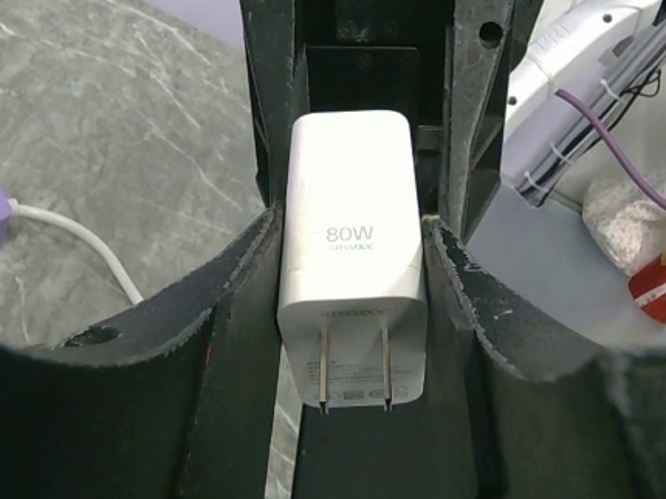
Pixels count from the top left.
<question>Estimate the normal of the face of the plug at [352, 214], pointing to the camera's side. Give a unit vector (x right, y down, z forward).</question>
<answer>x=-0.07, y=-0.58, z=-0.81</answer>
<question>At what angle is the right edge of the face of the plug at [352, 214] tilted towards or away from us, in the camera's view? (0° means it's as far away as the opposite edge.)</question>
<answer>towards by 3 deg</answer>
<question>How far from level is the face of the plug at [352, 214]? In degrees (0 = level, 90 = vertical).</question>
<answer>33 deg</answer>
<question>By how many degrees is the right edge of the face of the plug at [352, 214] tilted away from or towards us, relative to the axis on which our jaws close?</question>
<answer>0 deg</answer>
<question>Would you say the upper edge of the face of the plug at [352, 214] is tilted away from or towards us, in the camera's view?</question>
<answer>away</answer>
